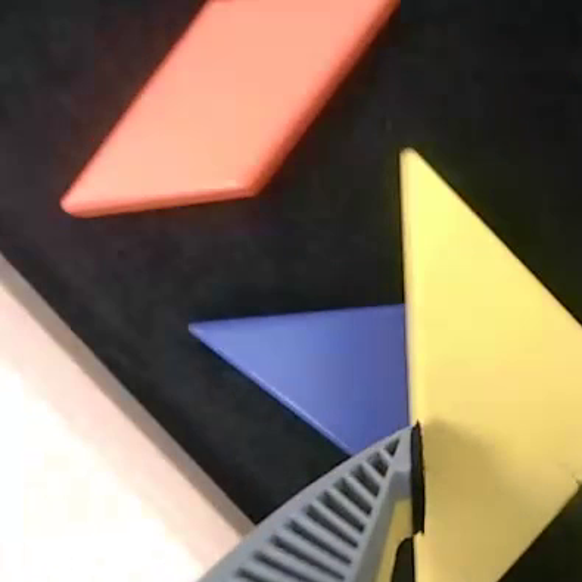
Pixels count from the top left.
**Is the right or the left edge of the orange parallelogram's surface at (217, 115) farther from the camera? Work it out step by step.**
Normal (right, down, forward): (-0.16, -0.01, -0.99)
Result: Left

